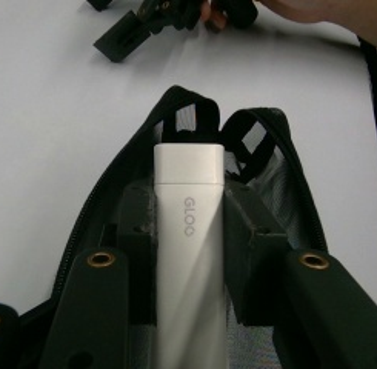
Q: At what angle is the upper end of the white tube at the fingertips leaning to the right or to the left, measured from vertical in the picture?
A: 2 deg left
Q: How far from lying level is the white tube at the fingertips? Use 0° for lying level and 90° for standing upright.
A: 21 deg
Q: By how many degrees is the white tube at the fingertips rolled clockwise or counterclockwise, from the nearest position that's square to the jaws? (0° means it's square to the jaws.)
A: 2 deg CCW
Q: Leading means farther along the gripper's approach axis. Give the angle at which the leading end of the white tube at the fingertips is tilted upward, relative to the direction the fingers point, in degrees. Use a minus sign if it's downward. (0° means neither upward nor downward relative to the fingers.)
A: 61
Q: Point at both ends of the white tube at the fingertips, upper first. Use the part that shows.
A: <185, 143> and <195, 368>
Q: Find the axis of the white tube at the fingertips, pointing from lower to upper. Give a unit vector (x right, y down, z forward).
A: x=-0.04, y=-0.98, z=0.20
